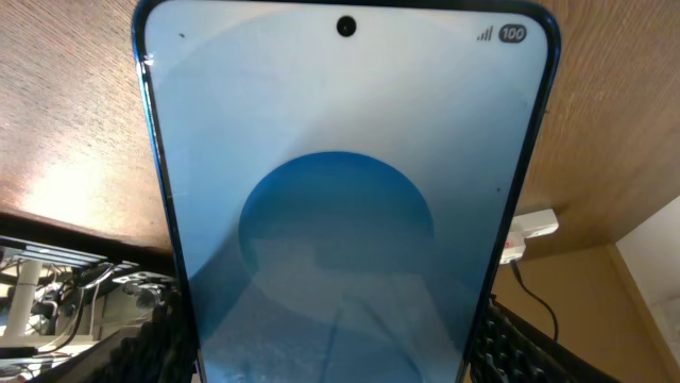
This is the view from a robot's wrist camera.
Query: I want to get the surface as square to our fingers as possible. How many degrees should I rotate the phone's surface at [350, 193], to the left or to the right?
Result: 0 degrees.
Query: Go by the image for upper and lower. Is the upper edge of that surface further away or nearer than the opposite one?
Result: Nearer.
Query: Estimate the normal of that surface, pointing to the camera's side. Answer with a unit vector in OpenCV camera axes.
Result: [-0.01, 0.39, -0.92]
